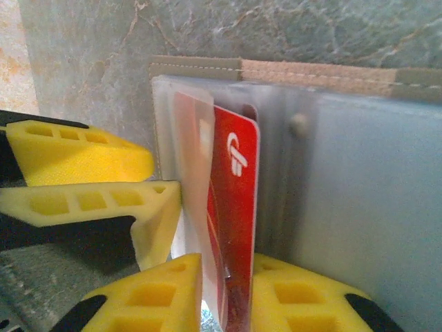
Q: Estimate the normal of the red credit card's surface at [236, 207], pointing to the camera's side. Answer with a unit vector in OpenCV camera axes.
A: [-0.86, 0.19, -0.47]
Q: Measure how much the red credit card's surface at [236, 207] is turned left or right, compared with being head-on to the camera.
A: 60 degrees left
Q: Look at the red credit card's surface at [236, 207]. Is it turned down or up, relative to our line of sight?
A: Down
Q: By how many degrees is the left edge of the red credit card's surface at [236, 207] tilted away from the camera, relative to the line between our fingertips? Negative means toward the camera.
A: 59
